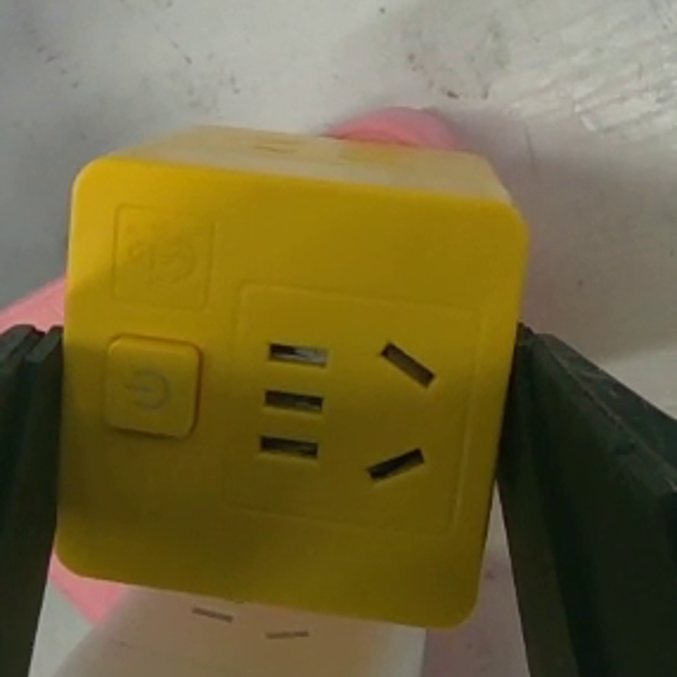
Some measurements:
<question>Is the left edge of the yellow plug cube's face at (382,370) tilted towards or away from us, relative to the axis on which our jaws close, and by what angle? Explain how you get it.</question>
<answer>Normal (right, down, forward): [-0.10, 0.21, -0.97]
Line between the fingertips: [1.00, 0.00, 0.04]
Result: 8° away</answer>
